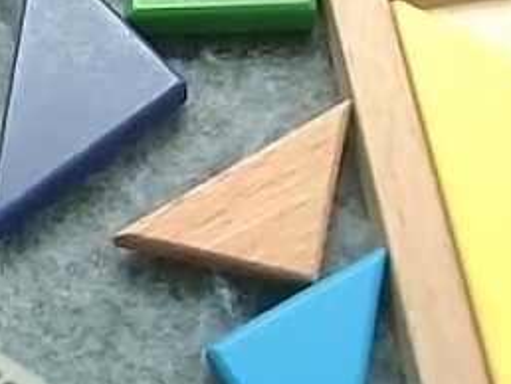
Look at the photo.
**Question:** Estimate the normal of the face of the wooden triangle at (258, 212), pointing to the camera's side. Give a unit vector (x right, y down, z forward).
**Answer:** (0.07, -0.35, -0.93)

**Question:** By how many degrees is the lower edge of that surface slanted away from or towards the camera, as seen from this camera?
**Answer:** 20 degrees towards

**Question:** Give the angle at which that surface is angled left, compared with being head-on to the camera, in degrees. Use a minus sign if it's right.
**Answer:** -4

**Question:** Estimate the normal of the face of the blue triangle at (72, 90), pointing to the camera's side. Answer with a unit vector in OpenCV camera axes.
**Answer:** (0.07, -0.35, -0.93)

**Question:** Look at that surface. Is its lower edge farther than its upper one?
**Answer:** no

